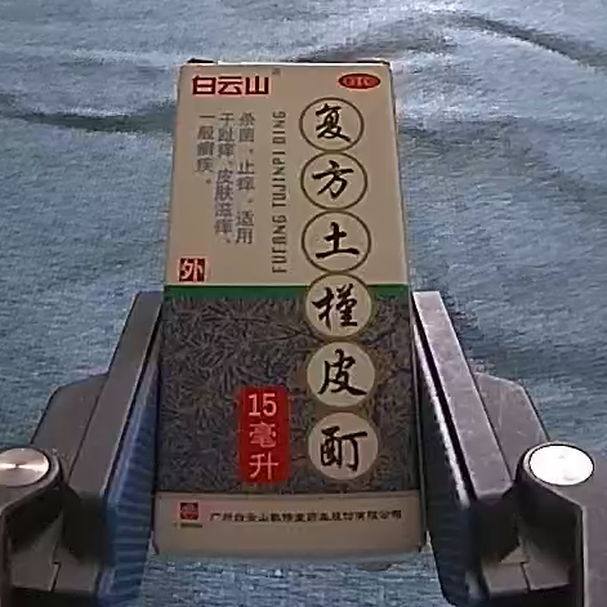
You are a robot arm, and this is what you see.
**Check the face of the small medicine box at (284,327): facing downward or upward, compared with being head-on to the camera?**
upward

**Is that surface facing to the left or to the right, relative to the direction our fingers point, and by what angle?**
2° to the right

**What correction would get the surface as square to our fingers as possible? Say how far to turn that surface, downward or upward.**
turn it 45° downward

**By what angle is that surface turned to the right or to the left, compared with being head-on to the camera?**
2° to the right

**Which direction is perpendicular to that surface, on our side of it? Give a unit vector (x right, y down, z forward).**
x=0.05, y=-0.28, z=-0.96

